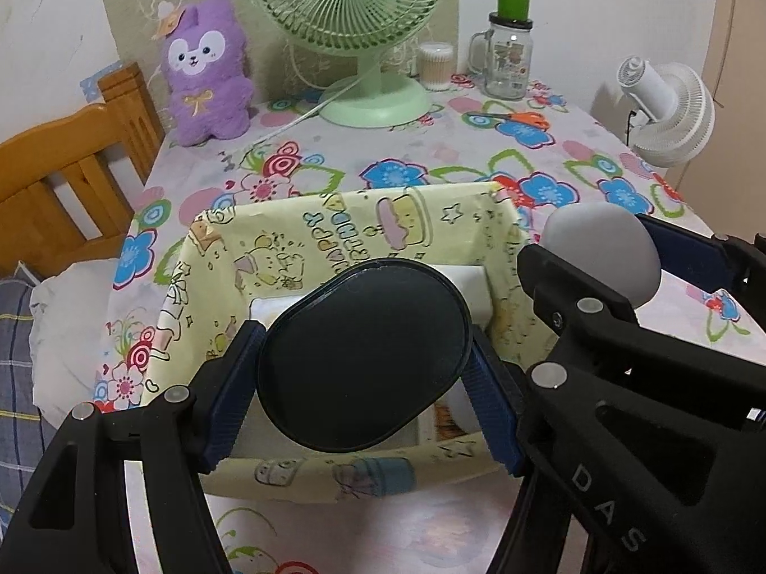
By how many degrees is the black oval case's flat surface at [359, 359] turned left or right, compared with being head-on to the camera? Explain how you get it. Normal (right, down, forward): (-0.04, -0.47, -0.88)
Result: Left by 6 deg.
